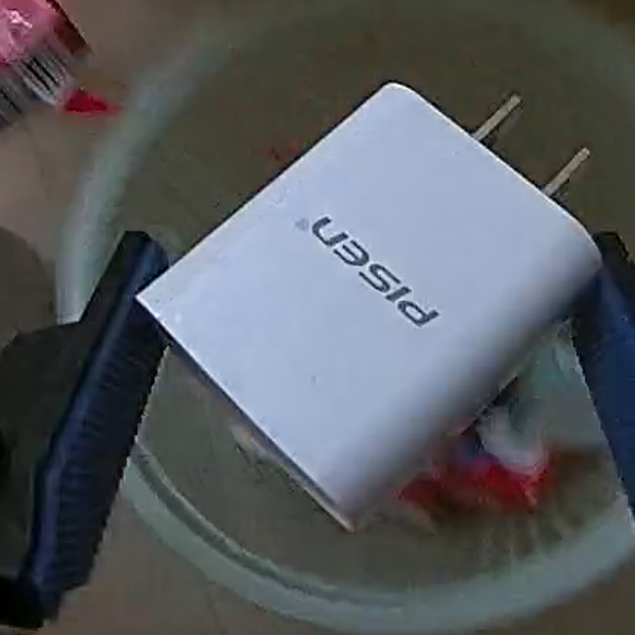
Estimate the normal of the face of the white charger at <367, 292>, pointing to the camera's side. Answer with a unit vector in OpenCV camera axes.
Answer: x=-0.03, y=-0.32, z=-0.95
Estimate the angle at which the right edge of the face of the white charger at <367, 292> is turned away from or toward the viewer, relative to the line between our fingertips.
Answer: 1° away from the viewer
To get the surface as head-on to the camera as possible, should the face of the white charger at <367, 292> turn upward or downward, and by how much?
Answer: turn it 20° downward
